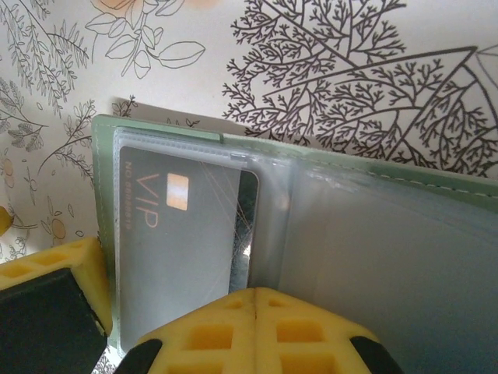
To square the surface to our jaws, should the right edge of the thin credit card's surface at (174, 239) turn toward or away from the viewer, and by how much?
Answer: turn it 27 degrees away from the viewer
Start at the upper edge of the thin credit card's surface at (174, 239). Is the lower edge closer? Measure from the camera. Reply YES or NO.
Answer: NO
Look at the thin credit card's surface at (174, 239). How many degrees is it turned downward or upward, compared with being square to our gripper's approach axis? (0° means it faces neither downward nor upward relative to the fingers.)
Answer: 14 degrees up
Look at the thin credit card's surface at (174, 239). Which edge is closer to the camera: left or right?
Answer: right
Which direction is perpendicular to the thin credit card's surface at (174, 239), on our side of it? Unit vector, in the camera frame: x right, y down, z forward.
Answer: (-0.46, 0.18, -0.87)
